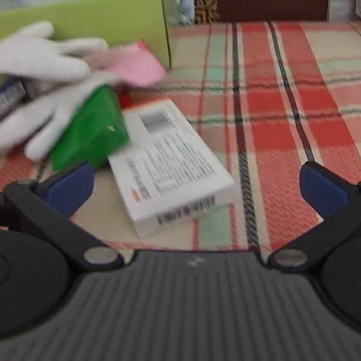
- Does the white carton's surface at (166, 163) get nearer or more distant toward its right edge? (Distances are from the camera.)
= nearer
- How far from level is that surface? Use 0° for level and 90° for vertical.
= 2 degrees
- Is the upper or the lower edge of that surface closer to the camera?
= the lower edge
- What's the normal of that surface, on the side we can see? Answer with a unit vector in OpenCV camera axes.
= [-0.09, -0.68, -0.73]
